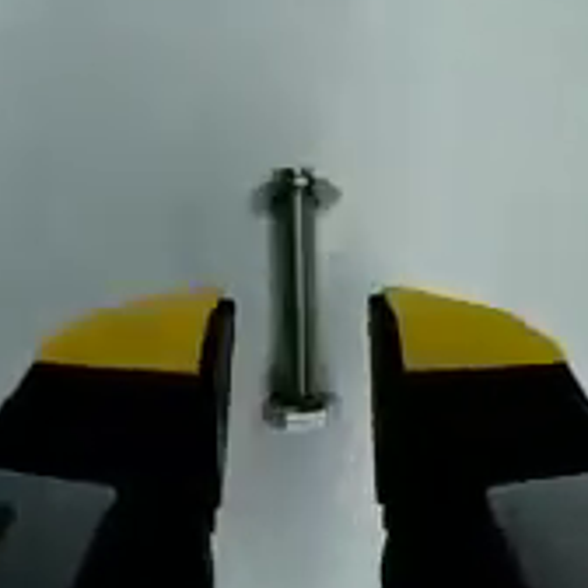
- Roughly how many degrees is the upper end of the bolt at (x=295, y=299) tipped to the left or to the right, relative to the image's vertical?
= 1° left.
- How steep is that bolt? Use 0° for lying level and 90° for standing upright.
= 4°.
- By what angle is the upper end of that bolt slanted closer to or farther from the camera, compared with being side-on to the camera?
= 4° closer.
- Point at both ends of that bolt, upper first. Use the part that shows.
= (x=292, y=169) and (x=296, y=428)
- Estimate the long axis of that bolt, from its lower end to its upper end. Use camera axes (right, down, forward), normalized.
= x=-0.02, y=-1.00, z=-0.06
